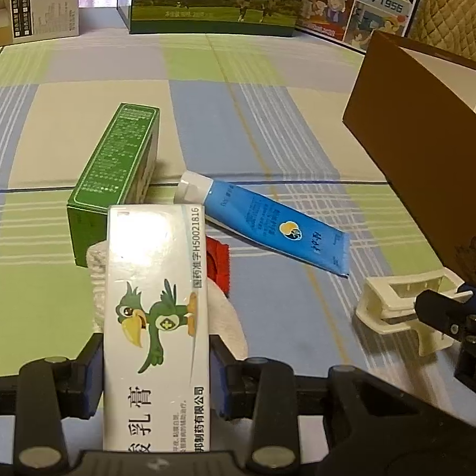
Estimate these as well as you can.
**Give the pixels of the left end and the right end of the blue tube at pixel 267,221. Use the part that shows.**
179,181 and 352,263

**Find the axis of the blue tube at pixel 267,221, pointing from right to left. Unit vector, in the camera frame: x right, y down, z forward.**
x=-0.89, y=-0.41, z=-0.18

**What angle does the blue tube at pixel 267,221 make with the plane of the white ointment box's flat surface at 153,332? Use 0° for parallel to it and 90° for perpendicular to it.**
9°.

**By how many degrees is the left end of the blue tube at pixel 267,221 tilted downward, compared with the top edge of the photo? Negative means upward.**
-26

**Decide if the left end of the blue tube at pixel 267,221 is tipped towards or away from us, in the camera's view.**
Towards.

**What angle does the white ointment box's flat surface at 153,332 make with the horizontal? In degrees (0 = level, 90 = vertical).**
20°.

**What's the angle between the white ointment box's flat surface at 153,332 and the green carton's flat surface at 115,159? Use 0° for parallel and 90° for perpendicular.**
20°.

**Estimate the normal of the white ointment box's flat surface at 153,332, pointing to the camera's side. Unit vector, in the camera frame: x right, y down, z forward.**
x=0.17, y=-0.35, z=-0.92

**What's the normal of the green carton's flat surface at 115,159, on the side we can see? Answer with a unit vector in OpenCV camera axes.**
x=0.24, y=-0.64, z=-0.73

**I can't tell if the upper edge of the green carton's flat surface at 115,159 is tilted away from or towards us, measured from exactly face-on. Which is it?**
Away.

